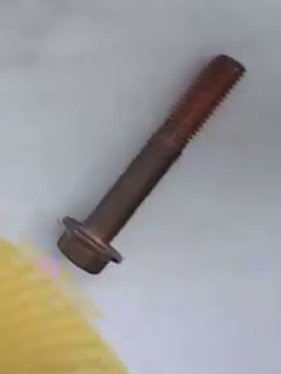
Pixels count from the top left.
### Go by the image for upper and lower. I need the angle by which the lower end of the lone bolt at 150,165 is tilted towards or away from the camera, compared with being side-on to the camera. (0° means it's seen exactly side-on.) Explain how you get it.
Ends: lower 73,263; upper 232,59
Axis, upper to lower (right, down, forward): [-0.59, 0.81, 0.03]
Result: 0 degrees

